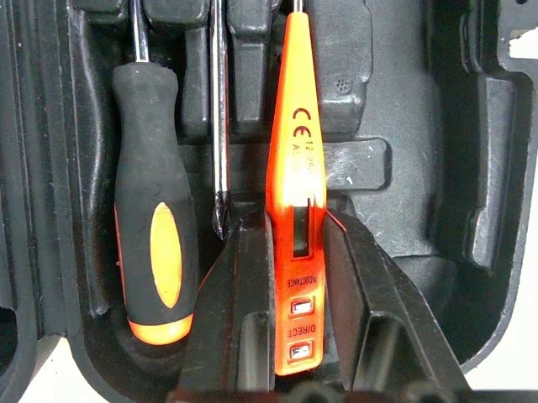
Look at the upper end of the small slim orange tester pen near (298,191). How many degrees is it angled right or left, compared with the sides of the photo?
0 degrees
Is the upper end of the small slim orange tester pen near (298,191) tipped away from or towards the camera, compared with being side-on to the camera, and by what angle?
Towards the camera by 1 degree
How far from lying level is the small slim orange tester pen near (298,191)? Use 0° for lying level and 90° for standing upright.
3 degrees
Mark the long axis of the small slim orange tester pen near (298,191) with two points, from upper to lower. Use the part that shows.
(297,0) and (299,376)
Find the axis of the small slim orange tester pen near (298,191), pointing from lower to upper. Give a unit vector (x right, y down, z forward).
(-0.01, -1.00, -0.04)
